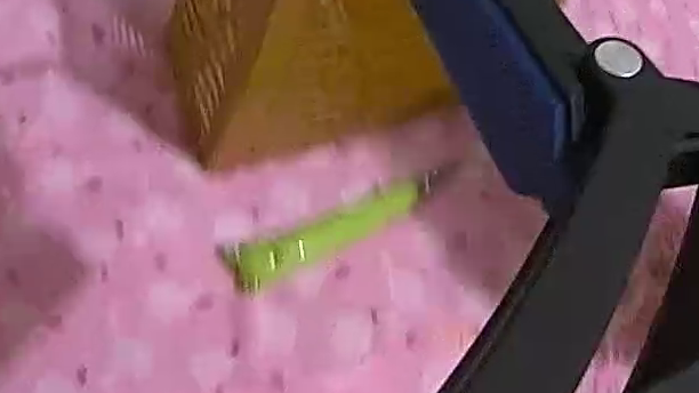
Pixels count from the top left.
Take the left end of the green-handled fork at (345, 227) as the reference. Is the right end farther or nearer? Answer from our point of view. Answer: Farther.
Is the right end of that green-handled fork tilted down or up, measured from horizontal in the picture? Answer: Up.
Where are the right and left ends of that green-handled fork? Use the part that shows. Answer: (456, 169) and (228, 275)
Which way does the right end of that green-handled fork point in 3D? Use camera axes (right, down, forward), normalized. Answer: [0.77, -0.35, 0.54]
